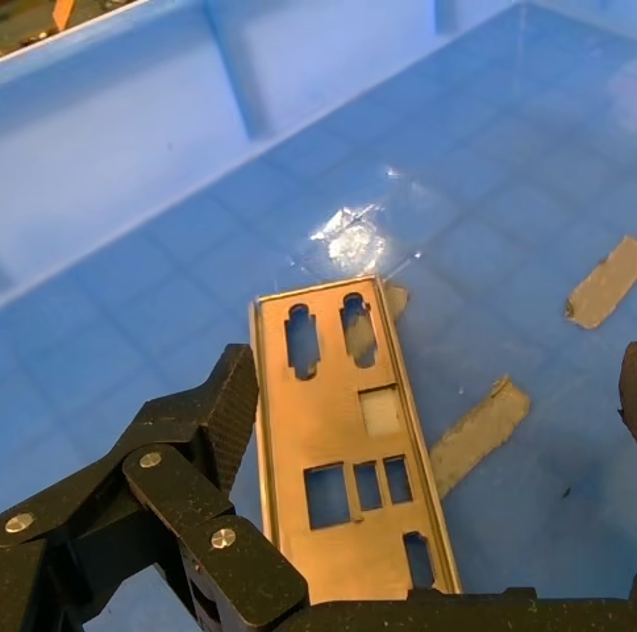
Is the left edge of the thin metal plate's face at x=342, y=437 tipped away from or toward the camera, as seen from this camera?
away
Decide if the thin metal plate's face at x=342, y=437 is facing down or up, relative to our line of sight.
up
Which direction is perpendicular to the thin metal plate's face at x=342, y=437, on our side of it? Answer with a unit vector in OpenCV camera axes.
[-0.19, -0.60, -0.78]
